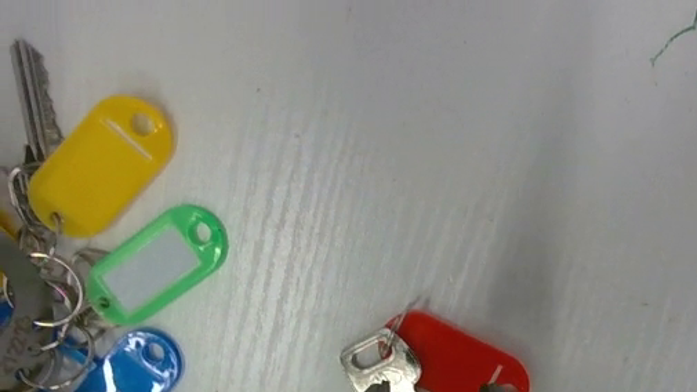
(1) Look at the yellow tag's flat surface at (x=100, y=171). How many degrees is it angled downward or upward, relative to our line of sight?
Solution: down by 7°
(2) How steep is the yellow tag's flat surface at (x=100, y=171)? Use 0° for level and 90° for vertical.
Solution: 12°
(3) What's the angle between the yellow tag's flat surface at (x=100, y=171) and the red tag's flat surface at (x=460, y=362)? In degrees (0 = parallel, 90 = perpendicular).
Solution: 14°
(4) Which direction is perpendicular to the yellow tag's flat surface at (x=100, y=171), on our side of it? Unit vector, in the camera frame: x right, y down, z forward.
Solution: x=-0.05, y=0.12, z=-0.99
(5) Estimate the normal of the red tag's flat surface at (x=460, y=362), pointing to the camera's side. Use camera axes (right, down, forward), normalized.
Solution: x=-0.26, y=0.01, z=-0.97
